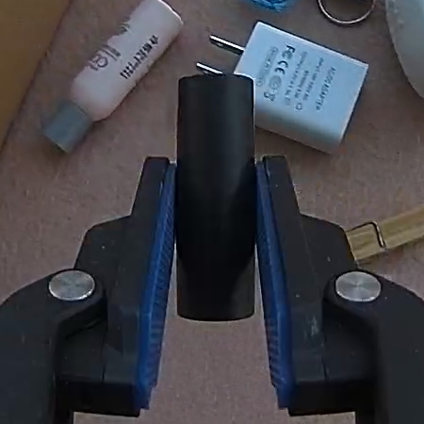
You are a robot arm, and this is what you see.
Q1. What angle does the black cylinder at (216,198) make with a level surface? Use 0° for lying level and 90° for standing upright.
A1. 15°

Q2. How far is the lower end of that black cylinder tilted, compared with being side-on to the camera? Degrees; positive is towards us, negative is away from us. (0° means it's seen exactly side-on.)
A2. -6

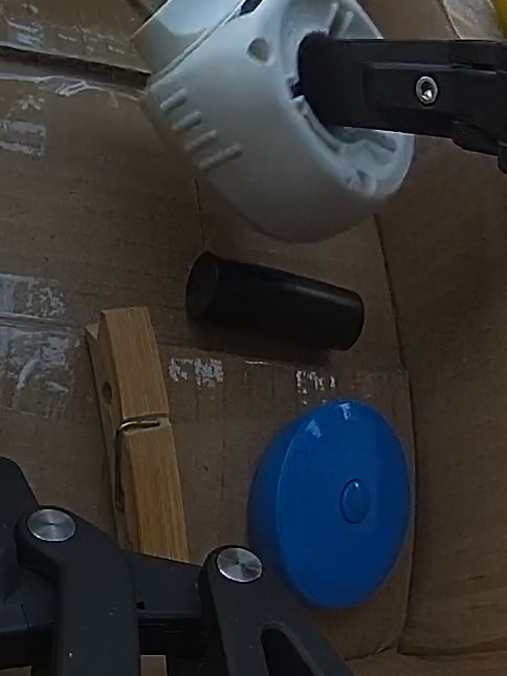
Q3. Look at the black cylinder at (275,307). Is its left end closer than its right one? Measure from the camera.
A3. yes

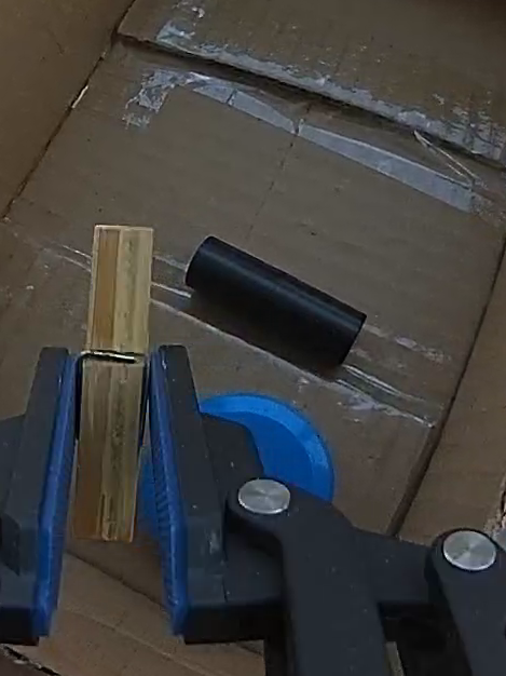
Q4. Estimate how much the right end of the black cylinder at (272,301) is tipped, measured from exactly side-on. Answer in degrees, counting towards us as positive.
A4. 4

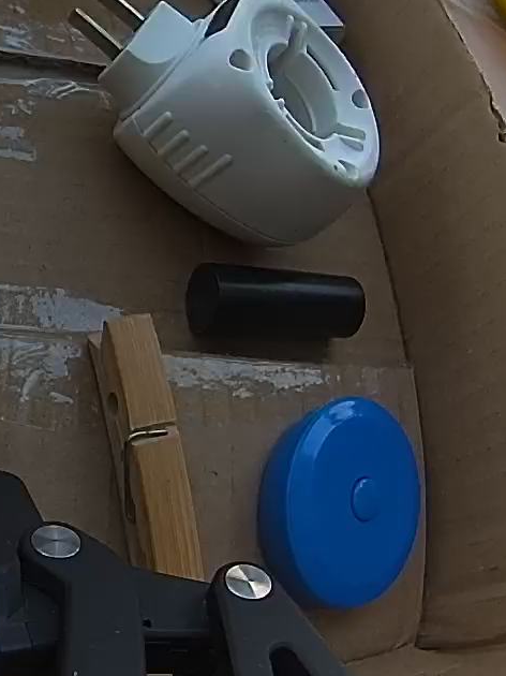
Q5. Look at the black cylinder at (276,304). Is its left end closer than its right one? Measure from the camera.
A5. yes

